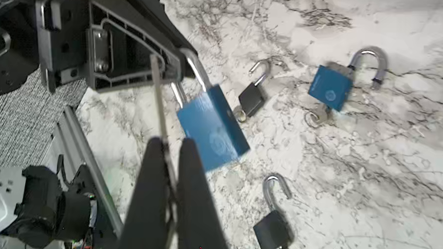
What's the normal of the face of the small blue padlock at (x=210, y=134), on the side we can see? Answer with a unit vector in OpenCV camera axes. (-0.55, 0.30, -0.78)
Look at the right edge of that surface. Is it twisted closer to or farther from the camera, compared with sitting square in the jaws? Closer.
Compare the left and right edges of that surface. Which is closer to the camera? Right.
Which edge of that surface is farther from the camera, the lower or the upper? Lower.
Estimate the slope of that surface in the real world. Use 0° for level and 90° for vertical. 31 deg.
